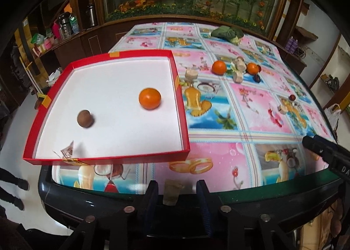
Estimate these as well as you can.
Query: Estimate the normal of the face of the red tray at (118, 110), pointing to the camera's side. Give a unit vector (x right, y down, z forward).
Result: x=0.11, y=-0.57, z=-0.82
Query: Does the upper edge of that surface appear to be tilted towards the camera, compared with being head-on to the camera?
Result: no
